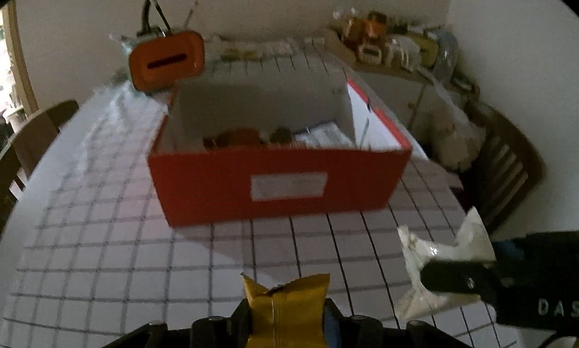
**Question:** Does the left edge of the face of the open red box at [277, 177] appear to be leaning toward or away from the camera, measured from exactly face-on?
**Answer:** Toward.

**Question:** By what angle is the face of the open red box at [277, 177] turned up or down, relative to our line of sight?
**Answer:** Down by 45°.

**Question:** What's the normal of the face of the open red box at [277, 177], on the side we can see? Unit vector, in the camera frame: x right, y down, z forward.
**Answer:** (0.17, 0.69, -0.70)

